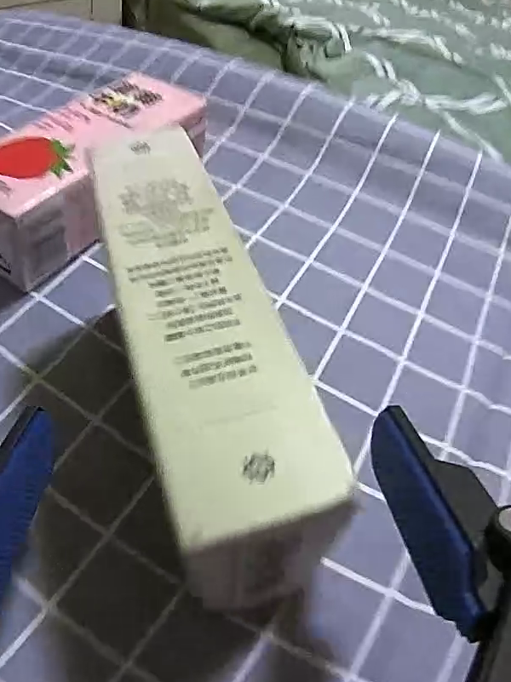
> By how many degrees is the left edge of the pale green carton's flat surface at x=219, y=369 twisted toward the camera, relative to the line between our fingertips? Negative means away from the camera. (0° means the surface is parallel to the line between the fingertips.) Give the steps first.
Normal (right, down, forward): (0.04, -0.60, -0.80)
Line between the fingertips: (1.00, 0.00, 0.09)
Result: -2
